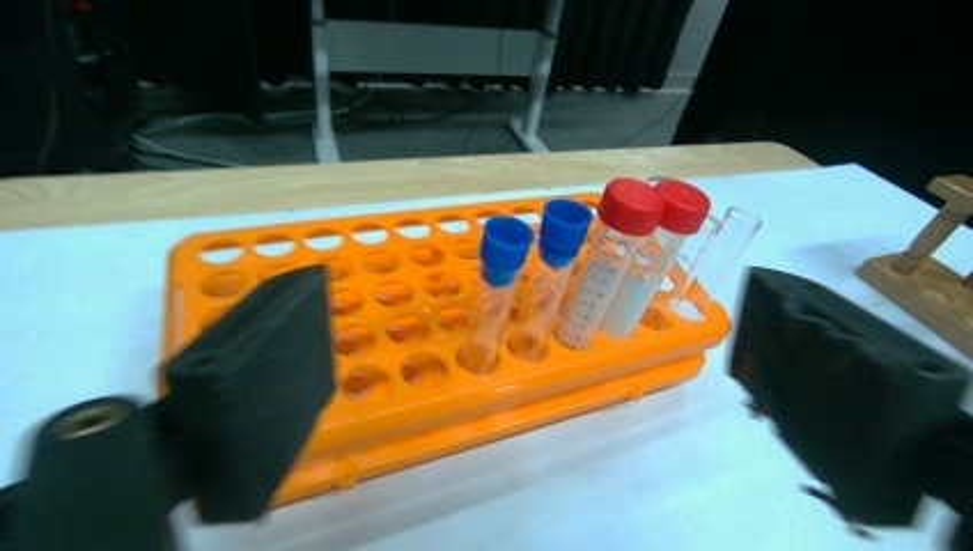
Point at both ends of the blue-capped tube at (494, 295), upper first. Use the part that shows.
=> (512, 217) and (476, 373)
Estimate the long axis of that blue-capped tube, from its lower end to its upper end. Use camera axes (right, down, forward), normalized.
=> (0.13, -0.65, -0.75)
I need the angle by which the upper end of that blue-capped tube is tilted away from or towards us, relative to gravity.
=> Towards by 9 deg.
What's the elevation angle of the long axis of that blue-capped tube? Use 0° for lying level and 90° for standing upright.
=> 81 deg.
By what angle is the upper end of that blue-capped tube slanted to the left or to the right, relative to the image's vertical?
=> Right by 13 deg.
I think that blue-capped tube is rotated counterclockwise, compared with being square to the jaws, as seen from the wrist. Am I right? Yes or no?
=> No.
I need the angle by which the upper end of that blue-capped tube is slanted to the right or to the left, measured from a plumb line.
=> Right by 1 deg.
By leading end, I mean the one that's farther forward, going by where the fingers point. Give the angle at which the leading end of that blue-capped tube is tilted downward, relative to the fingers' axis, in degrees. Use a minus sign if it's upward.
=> 59
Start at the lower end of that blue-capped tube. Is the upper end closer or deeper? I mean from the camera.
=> Closer.
